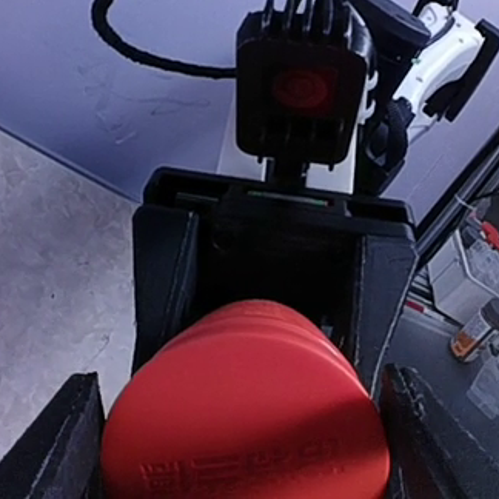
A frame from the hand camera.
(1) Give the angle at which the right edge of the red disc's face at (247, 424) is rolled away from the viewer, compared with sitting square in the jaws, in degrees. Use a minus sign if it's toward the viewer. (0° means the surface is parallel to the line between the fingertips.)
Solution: -1
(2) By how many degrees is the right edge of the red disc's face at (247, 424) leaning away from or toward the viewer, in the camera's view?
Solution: 1 deg toward
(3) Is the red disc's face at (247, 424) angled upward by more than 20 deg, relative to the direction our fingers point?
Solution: Yes
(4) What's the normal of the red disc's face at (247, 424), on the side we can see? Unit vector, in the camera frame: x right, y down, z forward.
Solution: (-0.01, -0.09, -1.00)
